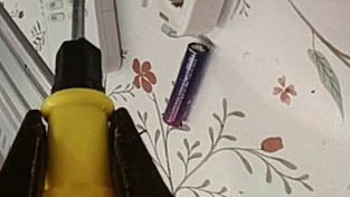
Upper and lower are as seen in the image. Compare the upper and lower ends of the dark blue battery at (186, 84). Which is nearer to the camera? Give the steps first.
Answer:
Ends: upper (200, 43); lower (171, 125)
Axis, lower to upper (right, down, forward): (0.27, -0.81, -0.52)
Result: the upper end
